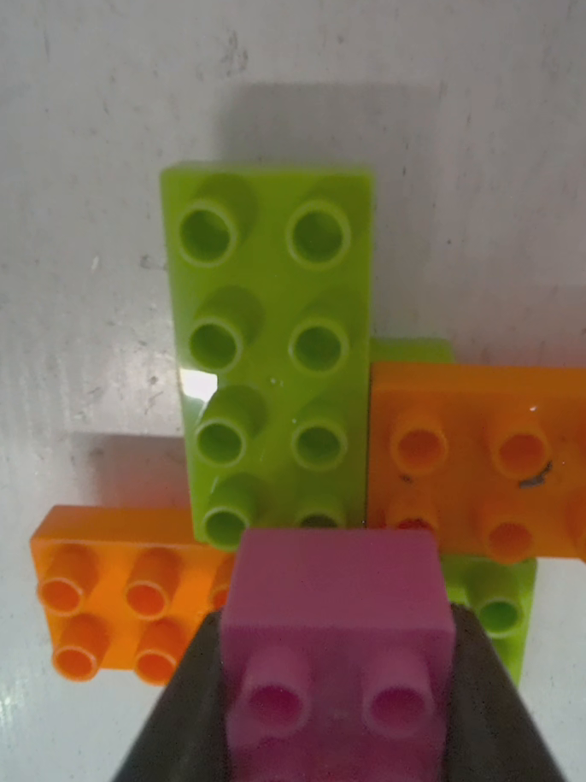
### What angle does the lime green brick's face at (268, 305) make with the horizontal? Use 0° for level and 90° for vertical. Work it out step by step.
Normal (right, down, forward): x=-0.04, y=0.47, z=-0.88
Up: x=-0.01, y=0.49, z=-0.87
Result: 2 degrees

